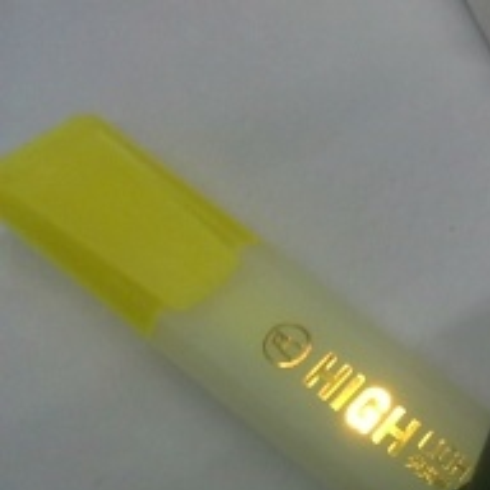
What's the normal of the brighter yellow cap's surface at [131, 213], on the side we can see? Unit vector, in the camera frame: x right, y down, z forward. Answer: x=-0.24, y=-0.48, z=-0.85
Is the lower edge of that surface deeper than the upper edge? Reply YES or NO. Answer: NO
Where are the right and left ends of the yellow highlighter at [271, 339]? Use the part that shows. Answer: [459, 489] and [24, 143]
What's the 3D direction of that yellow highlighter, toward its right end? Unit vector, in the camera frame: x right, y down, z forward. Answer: x=0.65, y=0.56, z=-0.51
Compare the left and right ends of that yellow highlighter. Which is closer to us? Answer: right
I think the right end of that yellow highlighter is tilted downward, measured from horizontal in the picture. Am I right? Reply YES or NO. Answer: YES
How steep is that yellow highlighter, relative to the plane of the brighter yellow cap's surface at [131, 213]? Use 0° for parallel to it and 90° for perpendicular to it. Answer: 1 degree
